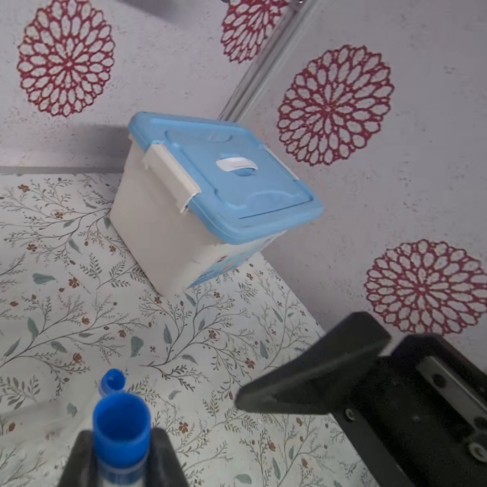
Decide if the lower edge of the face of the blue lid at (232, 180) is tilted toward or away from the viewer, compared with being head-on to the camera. Toward.
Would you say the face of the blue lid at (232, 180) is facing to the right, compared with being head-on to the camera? Yes.
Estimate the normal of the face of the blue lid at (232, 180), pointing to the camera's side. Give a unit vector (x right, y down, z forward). x=0.61, y=-0.65, z=-0.46
